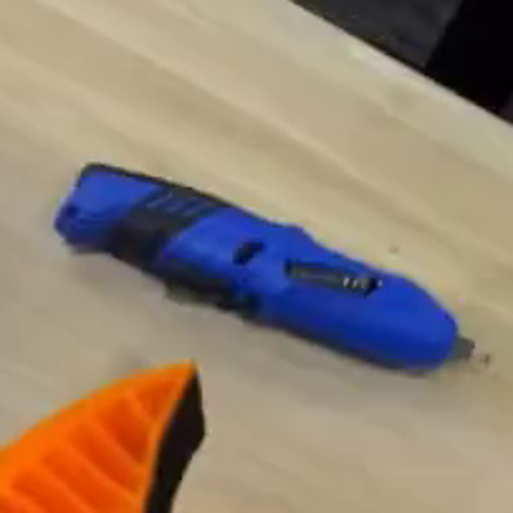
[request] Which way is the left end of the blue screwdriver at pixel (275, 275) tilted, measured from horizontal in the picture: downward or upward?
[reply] up
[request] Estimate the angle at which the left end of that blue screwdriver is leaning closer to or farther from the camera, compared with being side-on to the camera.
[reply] 0°
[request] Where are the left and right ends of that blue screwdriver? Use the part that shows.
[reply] (65, 193) and (471, 352)
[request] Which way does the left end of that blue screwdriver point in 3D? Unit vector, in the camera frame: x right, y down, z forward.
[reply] (-0.93, -0.36, 0.02)
